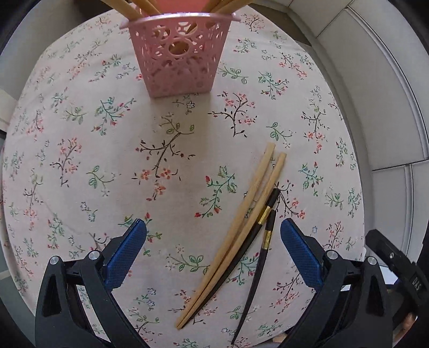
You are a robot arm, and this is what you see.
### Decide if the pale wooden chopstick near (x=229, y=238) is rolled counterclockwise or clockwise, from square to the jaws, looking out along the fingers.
clockwise

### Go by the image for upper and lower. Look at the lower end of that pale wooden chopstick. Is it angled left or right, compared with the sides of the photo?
left

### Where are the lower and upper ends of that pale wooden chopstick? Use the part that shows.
(x=176, y=326) and (x=272, y=142)

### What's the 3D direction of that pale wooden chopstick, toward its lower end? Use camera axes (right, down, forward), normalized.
x=-0.45, y=0.88, z=-0.18

